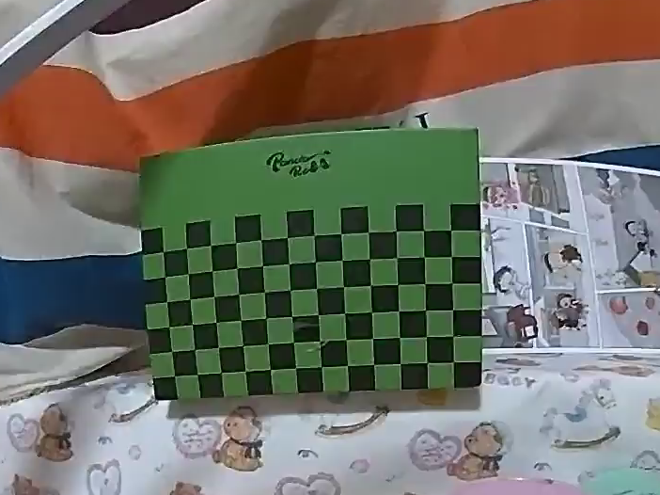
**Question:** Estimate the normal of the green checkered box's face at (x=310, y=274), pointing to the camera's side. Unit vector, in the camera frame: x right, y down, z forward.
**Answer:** [-0.11, -0.02, -0.99]

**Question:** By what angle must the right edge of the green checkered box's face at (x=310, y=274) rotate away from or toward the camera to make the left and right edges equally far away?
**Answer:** turn it 8° away from the camera

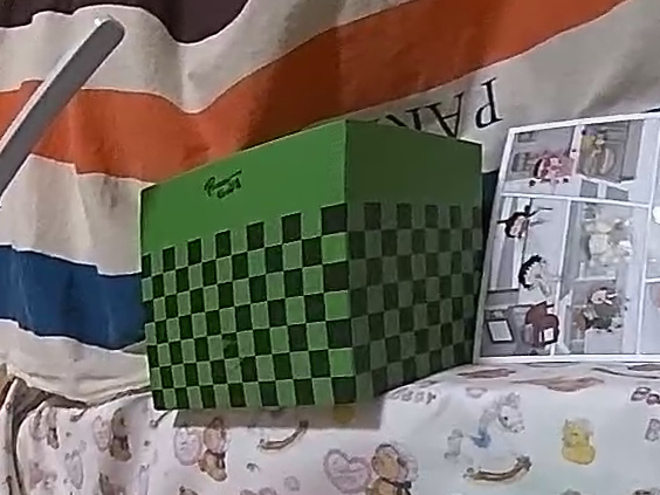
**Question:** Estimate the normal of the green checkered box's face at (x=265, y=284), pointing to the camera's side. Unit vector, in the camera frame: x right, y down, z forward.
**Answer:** [-0.65, 0.03, -0.76]

